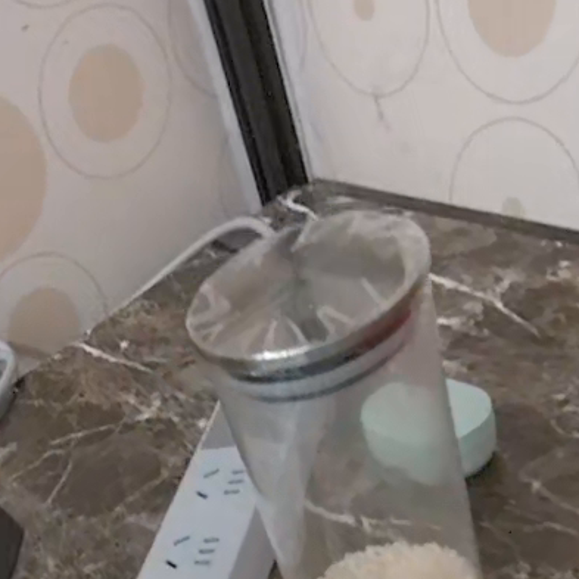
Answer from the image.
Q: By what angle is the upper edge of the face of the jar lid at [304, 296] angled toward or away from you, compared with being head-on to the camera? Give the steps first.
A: Normal (right, down, forward): x=-0.29, y=-0.83, z=-0.48
Result: 60° away from me
